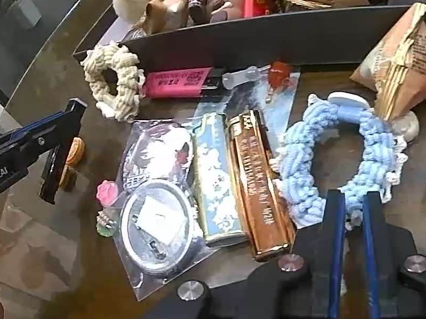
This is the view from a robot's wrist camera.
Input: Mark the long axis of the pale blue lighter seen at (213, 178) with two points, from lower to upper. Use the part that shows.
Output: (223, 244) and (207, 112)
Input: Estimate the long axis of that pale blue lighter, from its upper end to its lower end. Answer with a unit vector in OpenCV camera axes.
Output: (0.08, 0.81, -0.58)
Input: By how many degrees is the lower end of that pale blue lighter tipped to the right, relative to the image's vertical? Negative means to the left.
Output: 7
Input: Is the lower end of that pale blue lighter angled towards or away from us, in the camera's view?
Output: towards us
